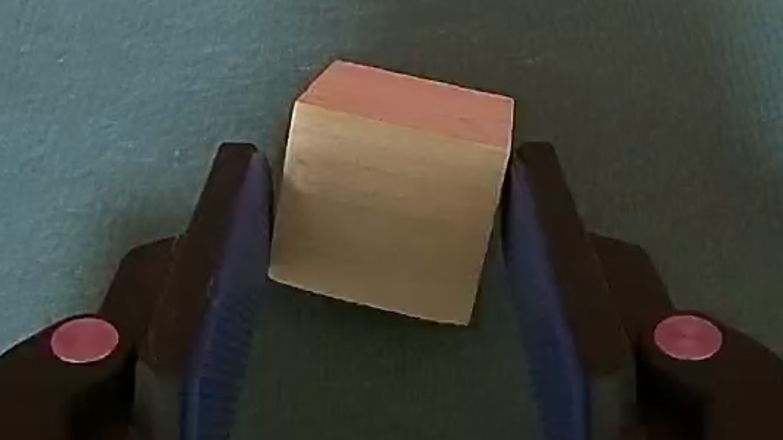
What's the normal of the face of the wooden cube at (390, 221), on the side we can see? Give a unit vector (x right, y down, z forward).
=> [-0.15, 0.50, -0.85]
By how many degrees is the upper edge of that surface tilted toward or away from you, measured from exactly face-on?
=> 31° toward
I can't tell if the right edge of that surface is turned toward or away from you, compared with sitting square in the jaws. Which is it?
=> toward
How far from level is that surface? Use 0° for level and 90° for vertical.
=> 56°
